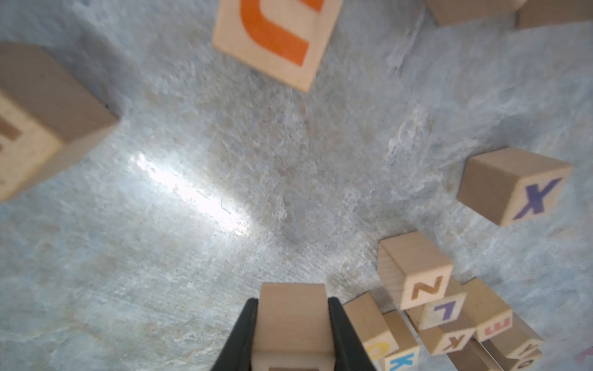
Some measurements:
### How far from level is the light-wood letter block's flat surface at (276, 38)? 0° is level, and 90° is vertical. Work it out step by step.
Normal (right, down, forward): [0.19, 0.45, -0.87]
Up: [0.19, 0.45, -0.87]
Result: 0°

